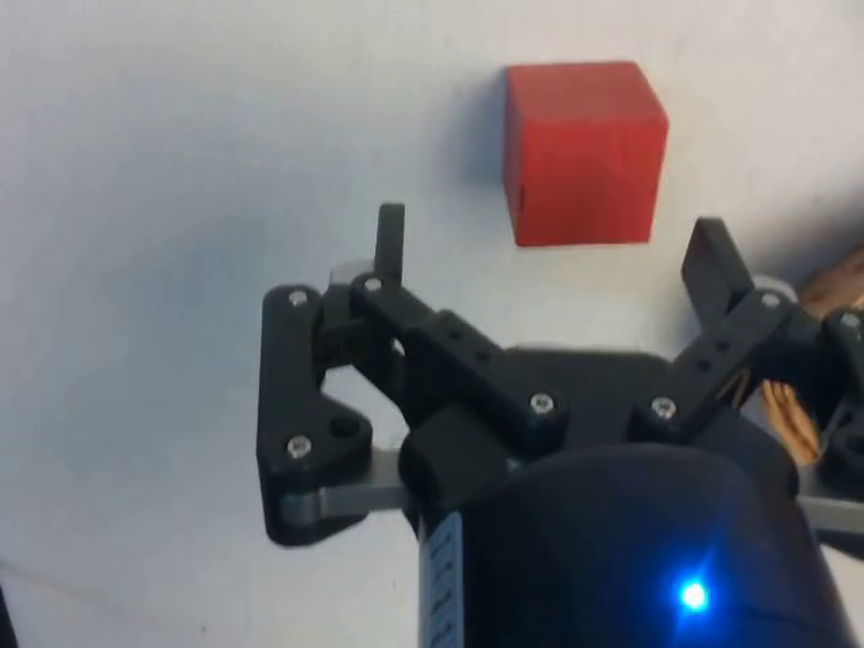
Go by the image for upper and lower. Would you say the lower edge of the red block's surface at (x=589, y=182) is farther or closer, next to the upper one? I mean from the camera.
Farther.
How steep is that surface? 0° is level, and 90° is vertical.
1 degree.
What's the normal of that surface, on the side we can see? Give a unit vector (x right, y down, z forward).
(0.02, 0.62, -0.79)
